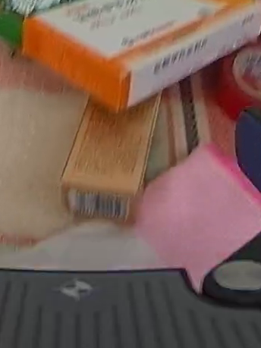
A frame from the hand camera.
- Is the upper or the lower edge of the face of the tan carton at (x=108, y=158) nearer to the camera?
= lower
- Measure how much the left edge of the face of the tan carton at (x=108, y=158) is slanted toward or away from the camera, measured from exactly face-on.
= 4 deg toward
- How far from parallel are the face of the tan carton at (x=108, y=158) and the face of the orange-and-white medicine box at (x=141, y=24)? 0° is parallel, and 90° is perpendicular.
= 15 deg
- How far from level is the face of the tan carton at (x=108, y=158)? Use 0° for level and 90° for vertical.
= 4 deg
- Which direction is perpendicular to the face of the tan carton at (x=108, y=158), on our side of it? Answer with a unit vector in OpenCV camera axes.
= [0.09, -0.54, -0.84]
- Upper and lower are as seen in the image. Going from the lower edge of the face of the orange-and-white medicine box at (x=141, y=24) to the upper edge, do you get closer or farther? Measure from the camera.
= farther
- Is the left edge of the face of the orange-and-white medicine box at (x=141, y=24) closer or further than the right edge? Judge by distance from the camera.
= closer
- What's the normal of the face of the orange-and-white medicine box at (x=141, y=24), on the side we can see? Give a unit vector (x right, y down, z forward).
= [0.10, -0.74, -0.67]
